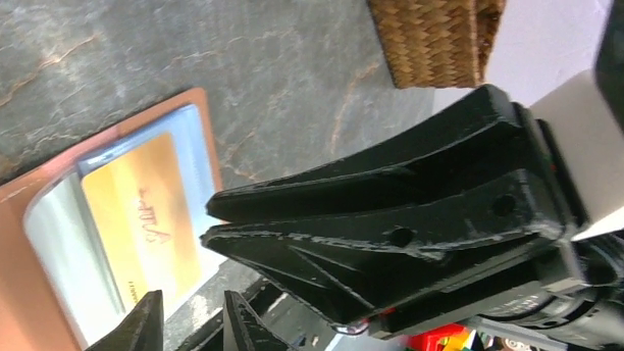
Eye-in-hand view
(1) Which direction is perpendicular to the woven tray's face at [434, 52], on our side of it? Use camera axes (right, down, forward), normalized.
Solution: x=-0.29, y=0.90, z=-0.33
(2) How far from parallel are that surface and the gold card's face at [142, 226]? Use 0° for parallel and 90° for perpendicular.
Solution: 90°.
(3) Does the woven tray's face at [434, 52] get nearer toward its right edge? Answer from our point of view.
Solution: Yes.
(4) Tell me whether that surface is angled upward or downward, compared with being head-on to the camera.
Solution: Down.
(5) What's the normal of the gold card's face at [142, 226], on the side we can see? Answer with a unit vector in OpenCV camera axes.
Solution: x=0.90, y=0.14, z=-0.41
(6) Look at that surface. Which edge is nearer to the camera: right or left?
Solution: The left edge.
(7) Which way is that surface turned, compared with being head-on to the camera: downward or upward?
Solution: Down.
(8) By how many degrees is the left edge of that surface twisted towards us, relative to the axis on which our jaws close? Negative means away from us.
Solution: 51
